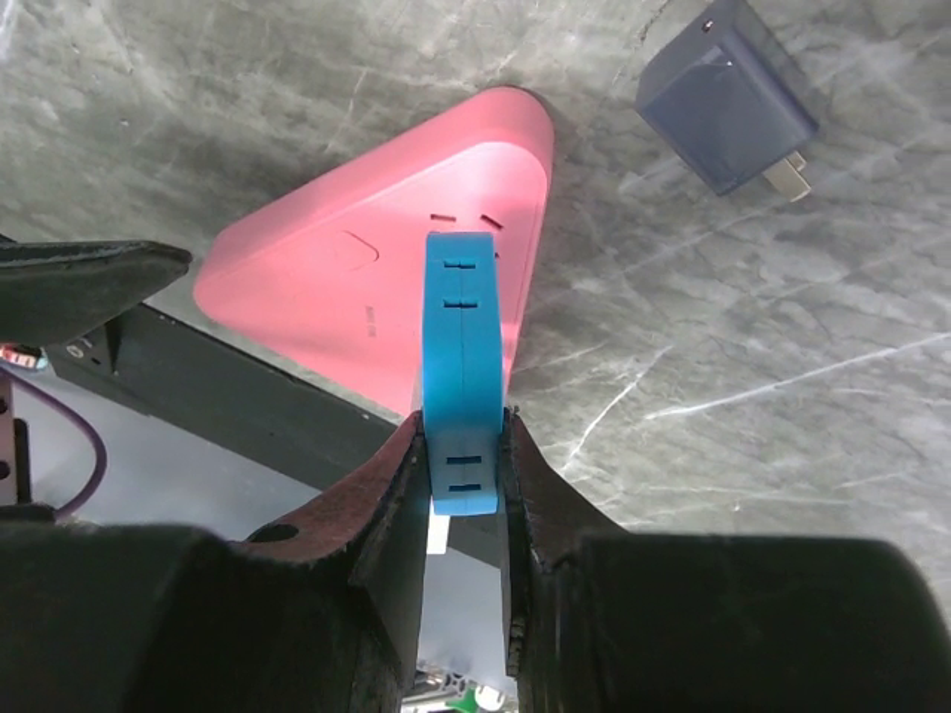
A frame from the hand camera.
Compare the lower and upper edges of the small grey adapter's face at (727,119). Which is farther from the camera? The lower edge.
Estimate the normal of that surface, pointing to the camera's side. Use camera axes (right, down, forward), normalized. x=-0.28, y=0.71, z=-0.65
